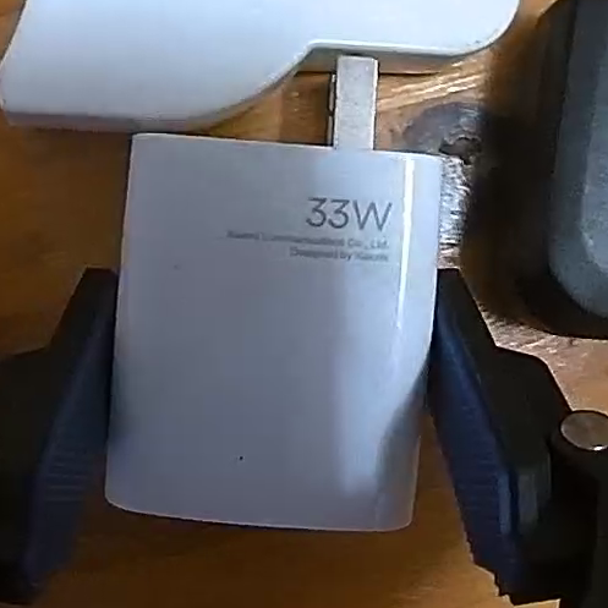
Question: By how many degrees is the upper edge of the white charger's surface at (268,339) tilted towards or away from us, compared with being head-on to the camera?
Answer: towards us by 6°

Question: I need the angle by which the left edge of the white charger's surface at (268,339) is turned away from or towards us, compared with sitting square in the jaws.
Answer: 0°

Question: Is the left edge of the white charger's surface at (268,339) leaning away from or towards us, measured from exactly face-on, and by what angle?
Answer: towards us by 1°

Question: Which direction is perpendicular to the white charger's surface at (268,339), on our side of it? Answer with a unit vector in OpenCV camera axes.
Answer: (0.07, 0.06, -1.00)

